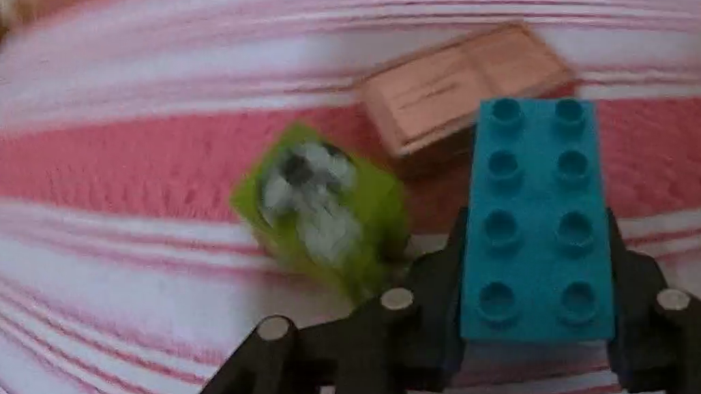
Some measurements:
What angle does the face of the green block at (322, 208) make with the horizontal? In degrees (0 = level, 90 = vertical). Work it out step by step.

Normal (right, down, forward): (-0.21, -0.37, -0.91)
Up: (-0.25, -0.45, -0.86)
Result: 6 deg

